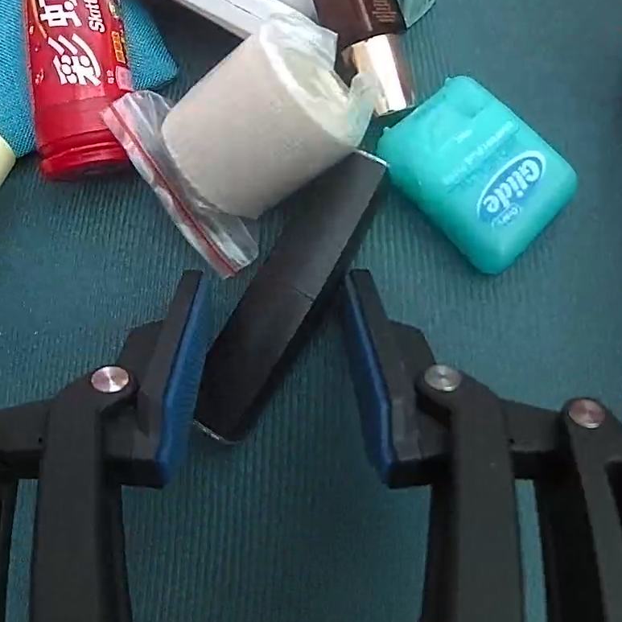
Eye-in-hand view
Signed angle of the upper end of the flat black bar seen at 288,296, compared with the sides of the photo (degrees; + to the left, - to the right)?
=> -29
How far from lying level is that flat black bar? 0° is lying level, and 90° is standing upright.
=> 1 degree.
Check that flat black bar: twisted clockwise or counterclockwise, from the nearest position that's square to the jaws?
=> CW.
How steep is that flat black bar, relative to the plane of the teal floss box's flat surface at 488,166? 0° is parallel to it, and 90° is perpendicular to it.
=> 1 degree.
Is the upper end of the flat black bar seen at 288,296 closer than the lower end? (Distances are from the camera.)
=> Nope.
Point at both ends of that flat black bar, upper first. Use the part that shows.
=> 364,152 and 207,436
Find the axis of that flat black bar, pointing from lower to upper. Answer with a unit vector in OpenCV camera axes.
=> [0.46, -0.88, 0.12]
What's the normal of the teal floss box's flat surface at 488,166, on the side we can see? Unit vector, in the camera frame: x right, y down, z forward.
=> [-0.10, -0.17, -0.98]
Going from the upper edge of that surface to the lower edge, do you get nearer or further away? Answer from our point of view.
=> Nearer.
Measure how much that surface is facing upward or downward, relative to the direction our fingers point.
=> Up by 43 degrees.
